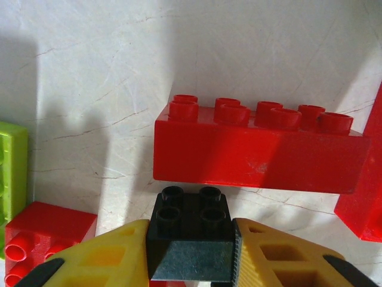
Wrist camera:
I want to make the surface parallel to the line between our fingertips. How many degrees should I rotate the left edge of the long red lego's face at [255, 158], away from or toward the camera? Turn it 1 degree toward the camera.
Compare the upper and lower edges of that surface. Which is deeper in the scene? Lower.
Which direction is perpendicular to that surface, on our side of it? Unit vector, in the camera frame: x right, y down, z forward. [-0.02, 0.32, -0.95]
